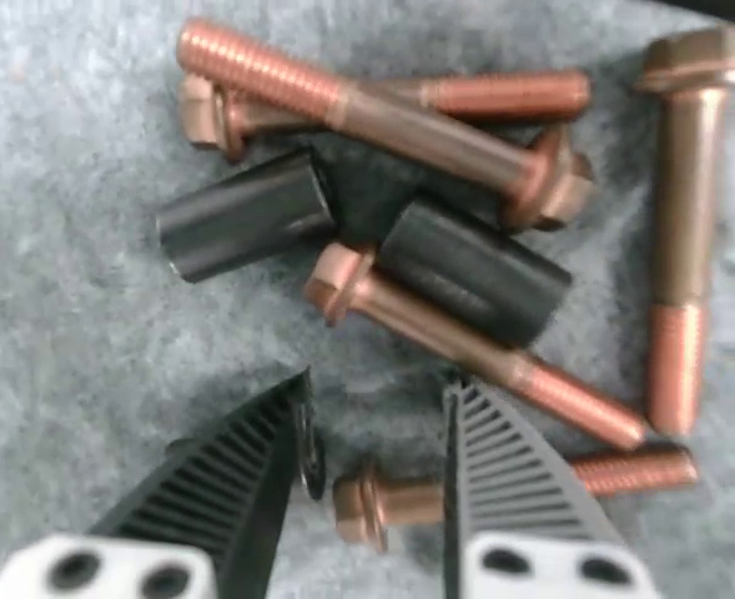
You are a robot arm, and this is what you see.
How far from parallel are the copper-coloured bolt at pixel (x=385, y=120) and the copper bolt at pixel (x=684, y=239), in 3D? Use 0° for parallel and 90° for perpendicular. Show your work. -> Ends: right (x=587, y=200); left (x=179, y=38)
Axis, left to right (right, down, forward): x=0.93, y=0.37, z=0.06
Other ends: upper (x=697, y=31); lower (x=669, y=434)
Other axis, lower to upper: x=-0.05, y=-0.97, z=-0.23
Result: 65 deg
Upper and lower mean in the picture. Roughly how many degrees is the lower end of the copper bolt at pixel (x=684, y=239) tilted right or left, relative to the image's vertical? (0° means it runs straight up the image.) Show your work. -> Ends: lower (x=669, y=434); upper (x=697, y=31)
Result: left by 4 deg
